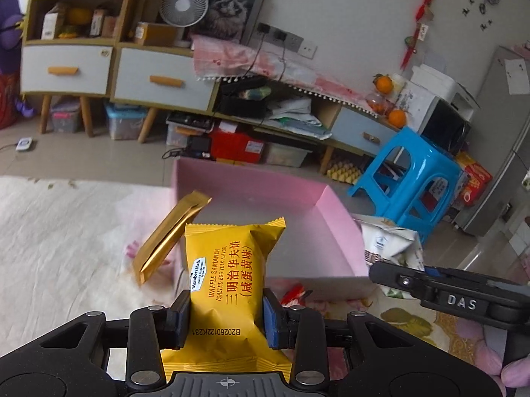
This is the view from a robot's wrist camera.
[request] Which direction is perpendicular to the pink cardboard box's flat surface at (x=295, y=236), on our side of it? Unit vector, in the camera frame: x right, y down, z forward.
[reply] (0.36, -0.76, -0.53)
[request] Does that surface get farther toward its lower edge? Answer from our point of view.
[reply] No.
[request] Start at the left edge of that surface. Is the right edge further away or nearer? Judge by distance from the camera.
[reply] Further away.
